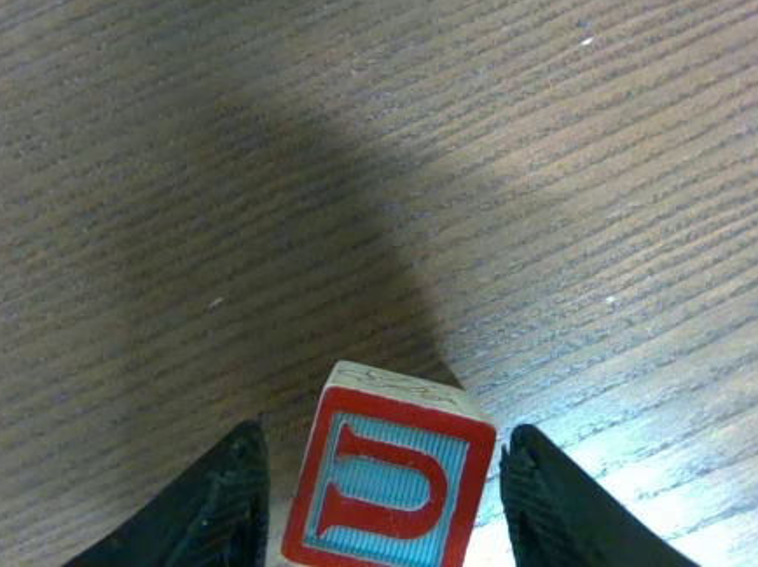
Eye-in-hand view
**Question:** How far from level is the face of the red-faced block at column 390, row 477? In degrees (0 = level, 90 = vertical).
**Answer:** 2°.

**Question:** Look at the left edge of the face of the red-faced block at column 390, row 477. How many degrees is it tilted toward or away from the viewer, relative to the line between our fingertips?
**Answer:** 2° toward.

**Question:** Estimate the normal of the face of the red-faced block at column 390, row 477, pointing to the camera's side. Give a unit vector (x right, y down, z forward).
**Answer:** (0.02, -0.04, -1.00)

